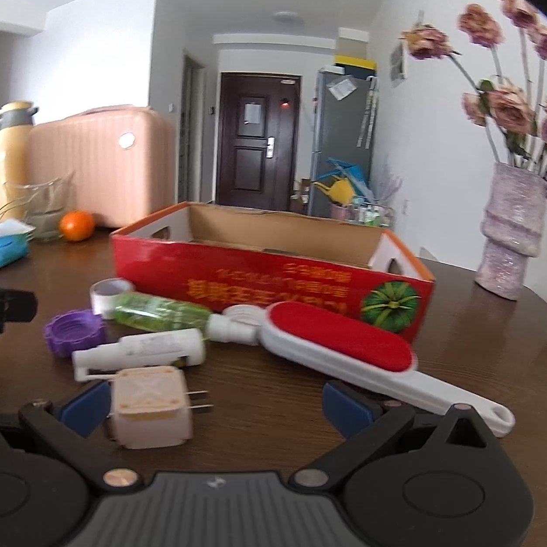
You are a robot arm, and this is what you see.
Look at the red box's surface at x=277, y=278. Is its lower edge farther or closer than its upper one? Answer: Farther.
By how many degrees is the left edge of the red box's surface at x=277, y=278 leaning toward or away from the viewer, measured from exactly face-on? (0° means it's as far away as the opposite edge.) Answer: Away by 6 degrees.
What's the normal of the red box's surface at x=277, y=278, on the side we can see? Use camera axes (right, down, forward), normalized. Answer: (-0.11, 0.38, -0.92)
